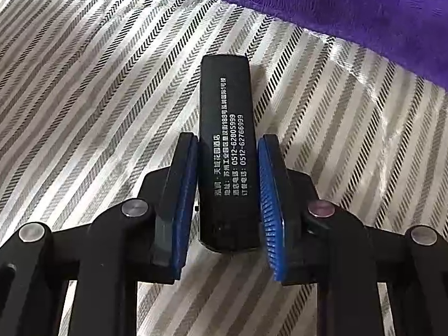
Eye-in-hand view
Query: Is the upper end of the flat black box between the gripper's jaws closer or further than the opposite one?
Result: further
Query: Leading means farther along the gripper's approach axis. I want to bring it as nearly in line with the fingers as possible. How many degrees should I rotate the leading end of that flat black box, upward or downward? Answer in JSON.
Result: {"turn": "down", "degrees": 41}
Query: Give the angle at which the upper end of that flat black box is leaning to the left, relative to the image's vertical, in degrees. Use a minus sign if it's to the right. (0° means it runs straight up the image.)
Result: 3
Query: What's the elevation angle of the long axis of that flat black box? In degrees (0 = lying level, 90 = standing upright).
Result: 2 deg
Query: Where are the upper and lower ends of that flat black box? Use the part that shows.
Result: [223, 53] and [232, 252]
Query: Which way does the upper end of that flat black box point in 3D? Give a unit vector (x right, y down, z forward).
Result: [-0.04, -0.96, 0.27]
